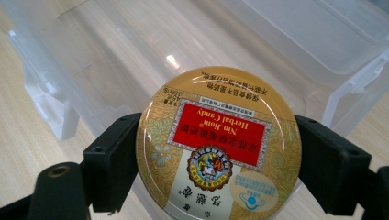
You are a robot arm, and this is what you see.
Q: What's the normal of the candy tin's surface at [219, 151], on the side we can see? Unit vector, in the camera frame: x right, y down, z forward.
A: [-0.02, -0.18, -0.98]
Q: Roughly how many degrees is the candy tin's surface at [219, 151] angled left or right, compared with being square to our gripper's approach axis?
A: Left by 2 degrees
